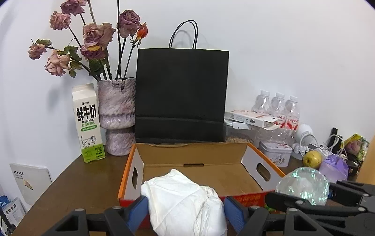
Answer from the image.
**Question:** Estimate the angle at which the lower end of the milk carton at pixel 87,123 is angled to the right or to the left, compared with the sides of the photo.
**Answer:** Right by 7°.

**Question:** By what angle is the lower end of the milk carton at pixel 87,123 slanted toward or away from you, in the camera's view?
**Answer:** Away by 12°.

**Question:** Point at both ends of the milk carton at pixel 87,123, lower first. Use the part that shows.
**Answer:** 94,161 and 84,84

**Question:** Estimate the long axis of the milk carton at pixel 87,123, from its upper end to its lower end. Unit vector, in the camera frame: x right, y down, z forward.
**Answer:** (-0.02, 0.98, 0.21)

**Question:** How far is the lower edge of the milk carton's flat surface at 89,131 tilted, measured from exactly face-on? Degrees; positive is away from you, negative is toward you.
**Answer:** 14

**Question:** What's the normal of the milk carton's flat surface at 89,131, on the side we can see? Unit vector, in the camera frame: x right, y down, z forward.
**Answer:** (0.61, 0.20, -0.77)

